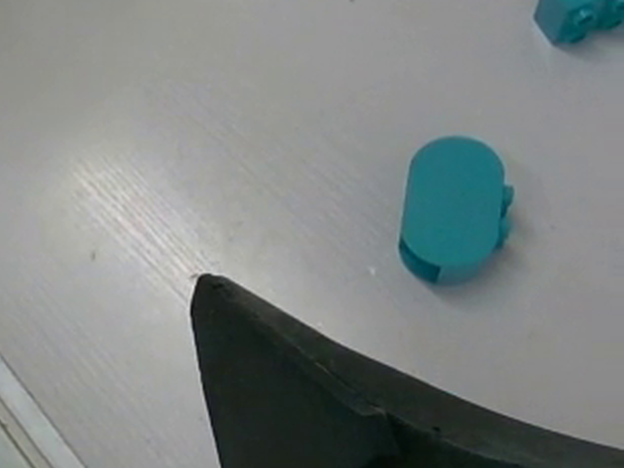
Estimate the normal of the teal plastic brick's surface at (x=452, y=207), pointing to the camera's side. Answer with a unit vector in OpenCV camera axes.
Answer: [-0.04, -0.31, -0.95]
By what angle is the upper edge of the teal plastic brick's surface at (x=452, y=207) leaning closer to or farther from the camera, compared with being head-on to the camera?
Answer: 20 degrees farther
